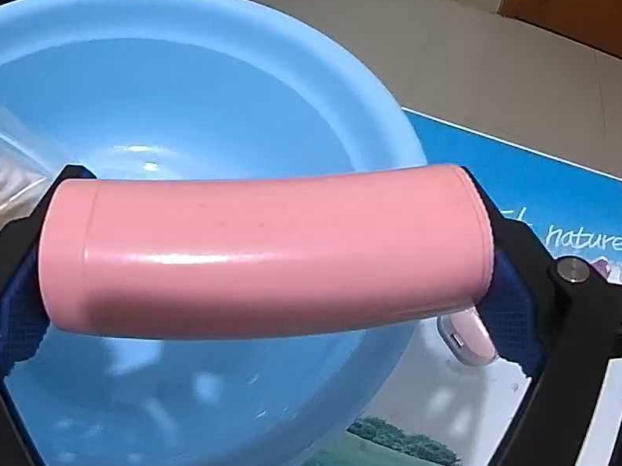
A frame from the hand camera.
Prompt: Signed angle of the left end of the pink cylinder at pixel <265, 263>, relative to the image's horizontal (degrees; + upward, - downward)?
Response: -4

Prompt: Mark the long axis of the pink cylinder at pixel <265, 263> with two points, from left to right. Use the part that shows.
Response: <38, 260> and <490, 231>

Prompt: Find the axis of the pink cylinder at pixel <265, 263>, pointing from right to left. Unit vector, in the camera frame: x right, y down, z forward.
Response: x=-0.98, y=0.08, z=-0.17

